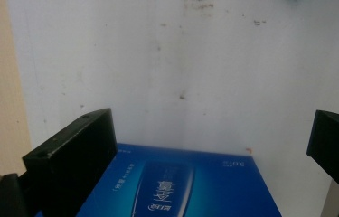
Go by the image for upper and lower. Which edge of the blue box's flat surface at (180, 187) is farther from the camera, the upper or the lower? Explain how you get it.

Normal (right, down, forward): x=0.06, y=-0.95, z=-0.30
Result: Upper.

